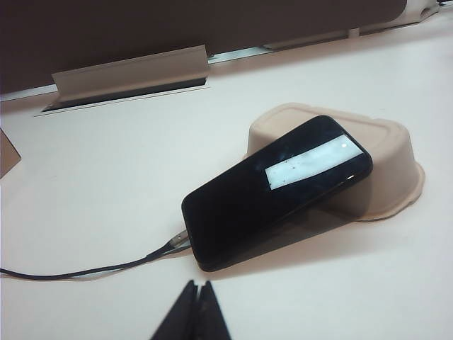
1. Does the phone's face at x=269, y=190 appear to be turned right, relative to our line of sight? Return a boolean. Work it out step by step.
Normal (right, down, forward): x=-0.43, y=-0.55, z=-0.71
Result: False
